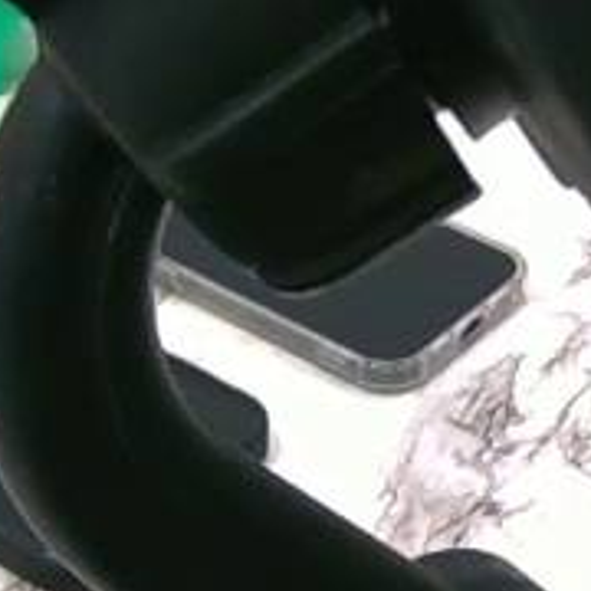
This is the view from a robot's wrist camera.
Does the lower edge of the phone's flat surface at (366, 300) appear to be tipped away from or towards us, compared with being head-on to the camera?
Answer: Towards
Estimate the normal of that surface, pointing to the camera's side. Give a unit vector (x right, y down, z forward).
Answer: (-0.03, -0.81, -0.59)
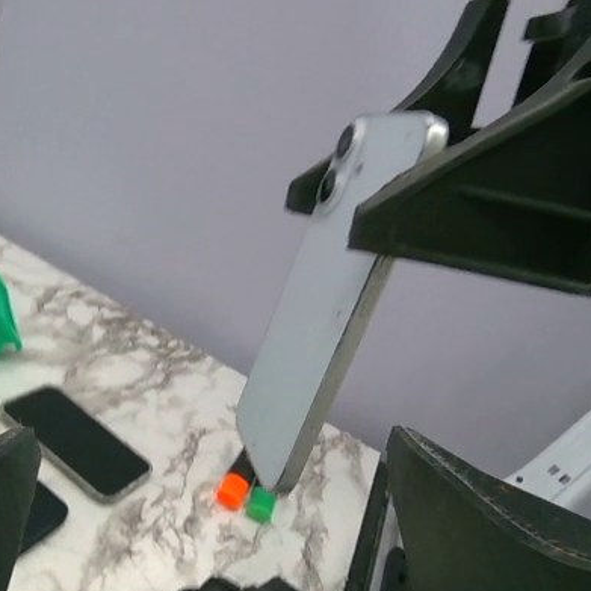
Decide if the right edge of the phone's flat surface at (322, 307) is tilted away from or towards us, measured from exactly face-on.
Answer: Towards
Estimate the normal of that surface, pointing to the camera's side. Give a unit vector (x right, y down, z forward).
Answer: (-0.88, -0.28, -0.38)
